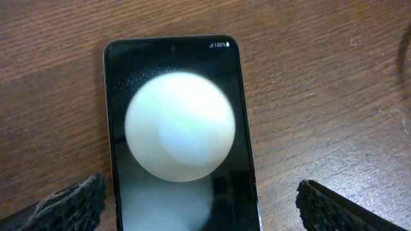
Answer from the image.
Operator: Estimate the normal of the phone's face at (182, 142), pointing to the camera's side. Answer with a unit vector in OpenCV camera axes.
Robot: (0.14, -0.10, -0.98)
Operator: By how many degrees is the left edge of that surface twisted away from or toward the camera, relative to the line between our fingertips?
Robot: Toward the camera by 8 degrees
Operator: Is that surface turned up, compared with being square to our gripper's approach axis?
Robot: Yes
